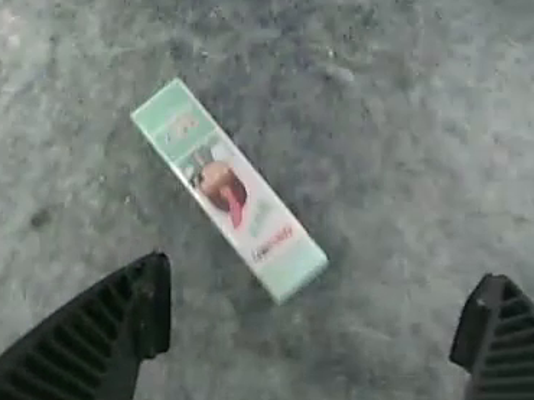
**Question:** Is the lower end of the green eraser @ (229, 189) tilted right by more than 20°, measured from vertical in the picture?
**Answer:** yep

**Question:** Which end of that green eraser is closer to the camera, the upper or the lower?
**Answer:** lower

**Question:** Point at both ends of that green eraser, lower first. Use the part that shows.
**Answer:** (303, 286) and (156, 93)

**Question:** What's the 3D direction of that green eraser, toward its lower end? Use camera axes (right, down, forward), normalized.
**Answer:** (0.59, 0.75, -0.29)

